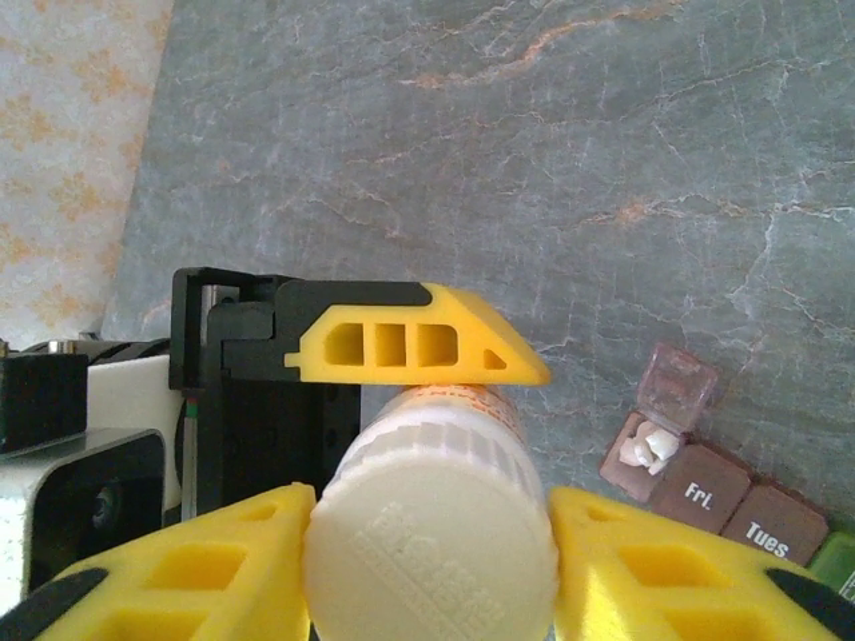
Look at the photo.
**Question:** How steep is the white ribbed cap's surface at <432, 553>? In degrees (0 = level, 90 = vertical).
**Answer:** 34°

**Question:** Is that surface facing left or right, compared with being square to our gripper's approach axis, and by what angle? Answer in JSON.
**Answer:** {"direction": "left", "degrees": 4}

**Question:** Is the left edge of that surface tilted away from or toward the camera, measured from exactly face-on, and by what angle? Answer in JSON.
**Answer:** {"direction": "away", "degrees": 4}

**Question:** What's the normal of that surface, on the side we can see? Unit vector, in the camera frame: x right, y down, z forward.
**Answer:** x=-0.07, y=0.02, z=-1.00

